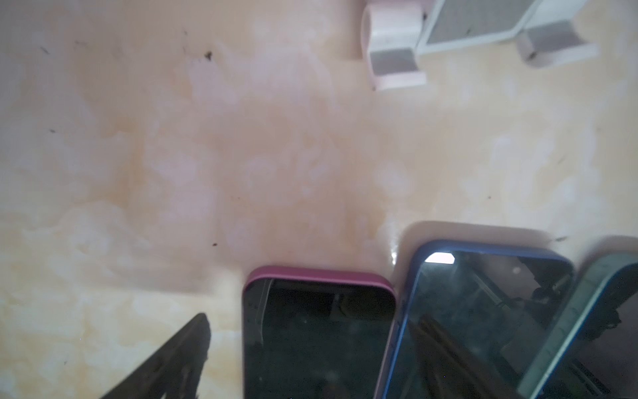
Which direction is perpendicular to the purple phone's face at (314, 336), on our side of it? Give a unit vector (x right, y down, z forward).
(0.03, 0.32, -0.95)
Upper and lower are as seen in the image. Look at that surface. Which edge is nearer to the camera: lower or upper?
Upper
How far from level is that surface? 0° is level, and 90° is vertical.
2 deg
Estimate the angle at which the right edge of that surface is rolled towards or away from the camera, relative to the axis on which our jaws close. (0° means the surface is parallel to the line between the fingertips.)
Towards by 1 deg
